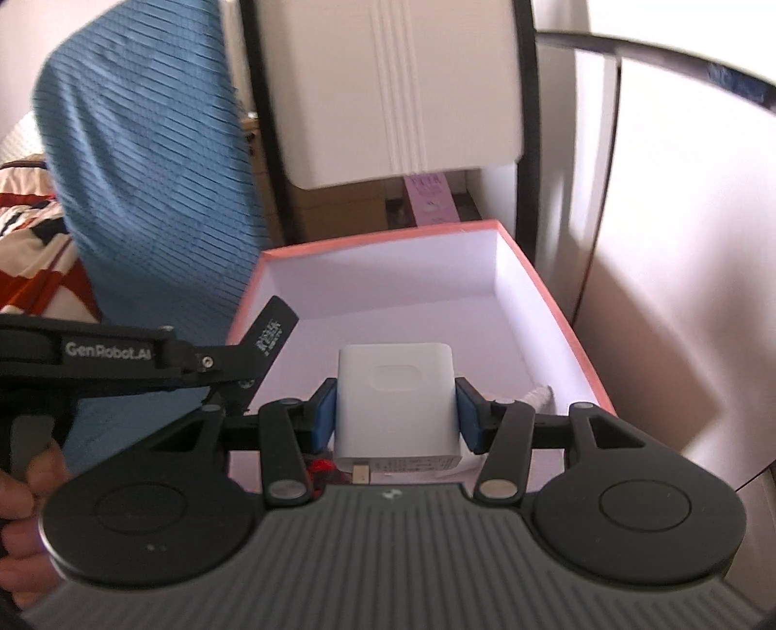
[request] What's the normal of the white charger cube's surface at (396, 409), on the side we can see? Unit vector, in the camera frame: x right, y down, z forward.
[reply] x=-0.02, y=-0.48, z=-0.88
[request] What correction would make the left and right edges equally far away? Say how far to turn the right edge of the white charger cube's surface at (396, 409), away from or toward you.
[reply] 0 degrees.
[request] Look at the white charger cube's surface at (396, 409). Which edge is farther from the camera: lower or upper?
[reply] The upper edge.
